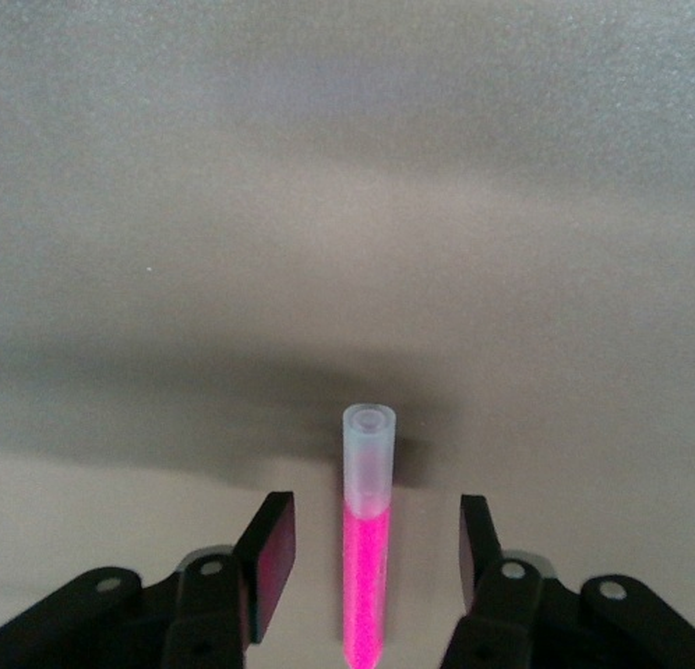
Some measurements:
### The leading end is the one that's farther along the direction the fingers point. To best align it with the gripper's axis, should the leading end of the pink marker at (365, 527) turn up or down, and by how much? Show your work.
Ends: lower (363, 668); upper (367, 404)
Axis, upper to lower (right, down, forward): [0.01, 0.85, 0.53]
Fingers: [0.11, -0.08, 0.99]
Result: Turn it up by 63 deg.

